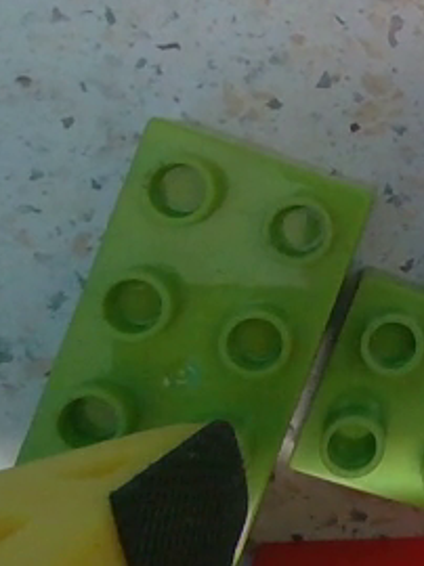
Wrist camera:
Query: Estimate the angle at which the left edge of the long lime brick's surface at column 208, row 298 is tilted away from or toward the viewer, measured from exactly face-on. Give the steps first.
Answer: Normal (right, down, forward): (-0.19, 0.16, -0.97)
Result: 11 deg away from the viewer
